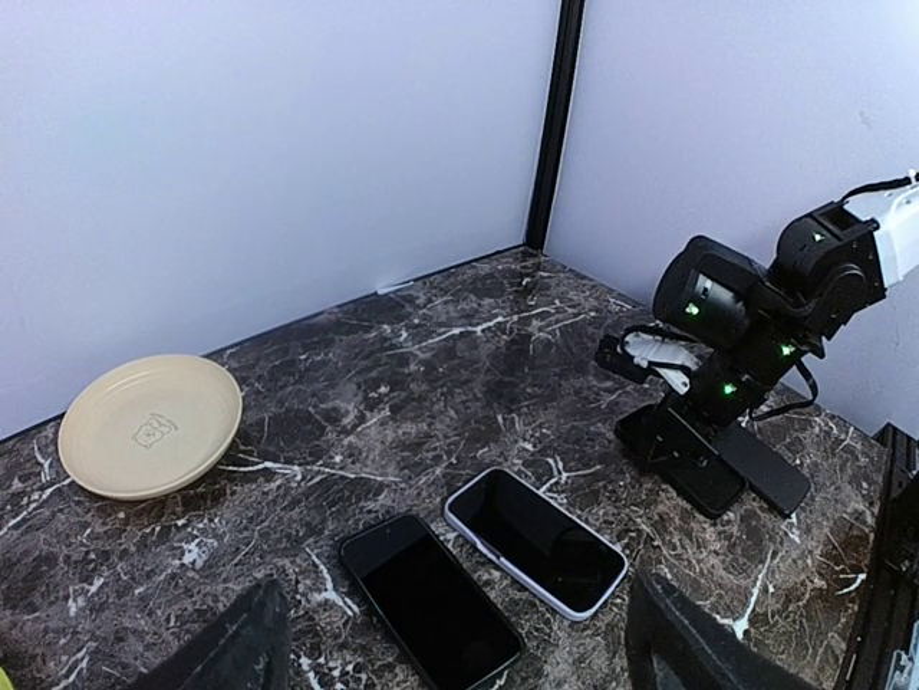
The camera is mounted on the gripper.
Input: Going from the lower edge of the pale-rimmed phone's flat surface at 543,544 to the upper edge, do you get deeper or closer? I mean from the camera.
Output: Deeper
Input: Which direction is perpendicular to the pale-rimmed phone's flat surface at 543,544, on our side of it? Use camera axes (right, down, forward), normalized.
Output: [0.09, -0.81, -0.58]
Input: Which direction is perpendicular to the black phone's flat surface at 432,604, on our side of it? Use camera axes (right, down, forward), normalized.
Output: [0.13, -0.80, -0.58]
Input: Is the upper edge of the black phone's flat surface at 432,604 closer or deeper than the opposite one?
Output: Deeper
